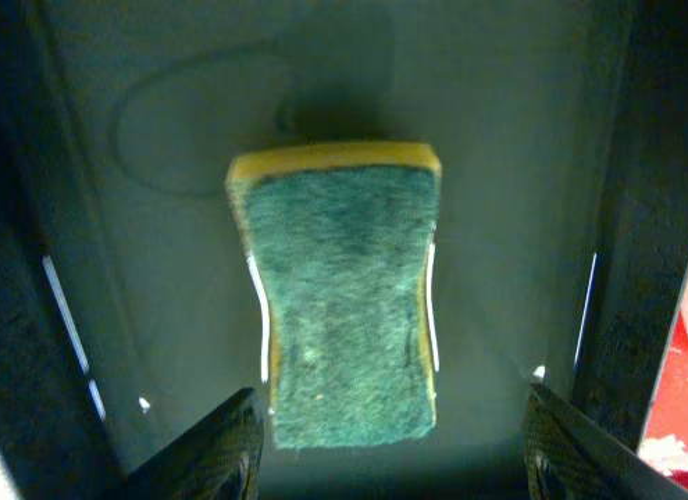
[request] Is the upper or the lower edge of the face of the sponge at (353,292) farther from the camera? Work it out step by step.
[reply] Normal (right, down, forward): x=0.02, y=0.39, z=-0.92
Result: Lower.
